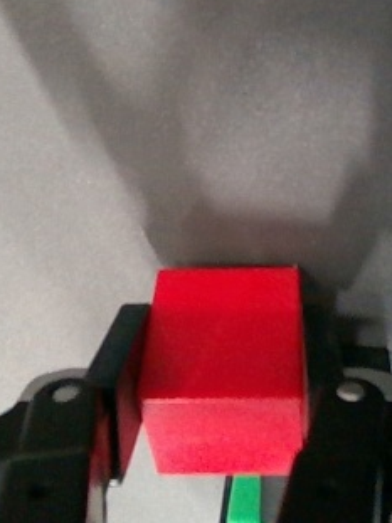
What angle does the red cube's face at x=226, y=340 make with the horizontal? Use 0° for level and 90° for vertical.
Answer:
88°
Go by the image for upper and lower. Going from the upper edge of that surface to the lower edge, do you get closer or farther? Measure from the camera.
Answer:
Closer
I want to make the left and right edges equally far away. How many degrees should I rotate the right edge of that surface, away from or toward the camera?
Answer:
Turn it away from the camera by 4°
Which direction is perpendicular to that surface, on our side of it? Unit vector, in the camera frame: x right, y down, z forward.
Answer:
x=-0.09, y=-0.59, z=-0.80
